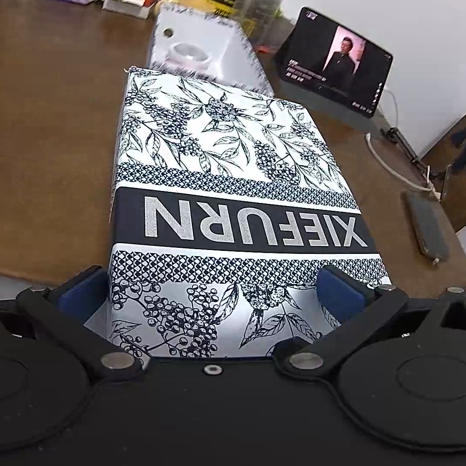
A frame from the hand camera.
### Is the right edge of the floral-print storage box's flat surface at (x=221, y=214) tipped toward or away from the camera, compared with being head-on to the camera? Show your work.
Normal (right, down, forward): (0.37, -0.52, -0.77)
Result: away from the camera

